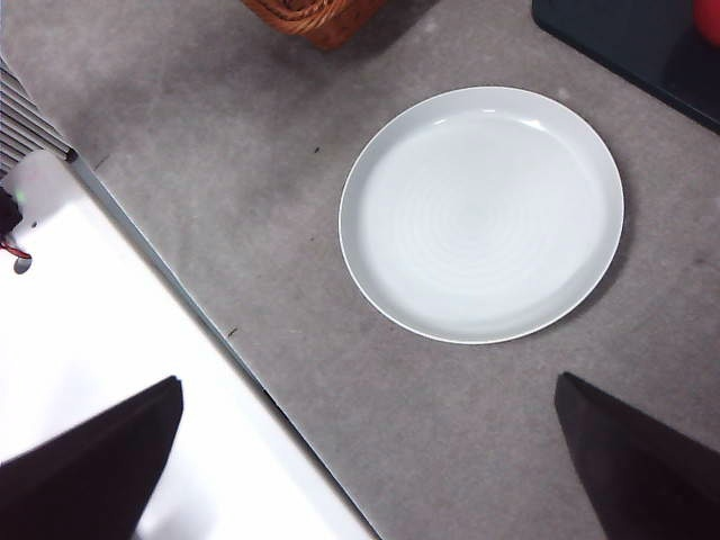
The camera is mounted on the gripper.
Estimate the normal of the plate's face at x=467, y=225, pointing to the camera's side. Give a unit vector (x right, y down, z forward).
x=-0.27, y=-0.30, z=-0.91

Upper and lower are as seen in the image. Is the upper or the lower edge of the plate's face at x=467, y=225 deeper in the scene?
The upper edge.

